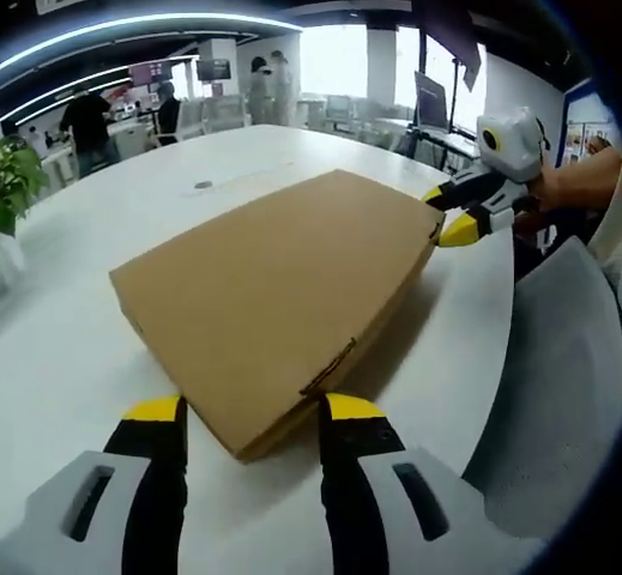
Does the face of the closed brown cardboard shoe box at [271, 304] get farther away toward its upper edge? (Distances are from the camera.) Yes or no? Yes.
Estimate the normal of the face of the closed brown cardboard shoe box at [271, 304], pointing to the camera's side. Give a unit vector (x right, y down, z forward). x=0.12, y=-0.69, z=-0.71
